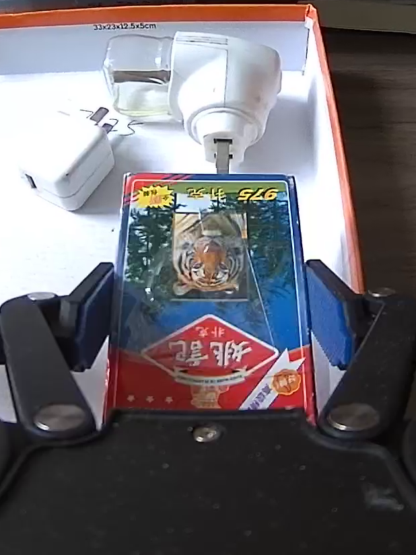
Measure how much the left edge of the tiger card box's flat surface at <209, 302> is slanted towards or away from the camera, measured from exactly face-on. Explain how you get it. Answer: Normal (right, down, forward): x=0.01, y=-0.42, z=-0.91
Result: 1° towards.
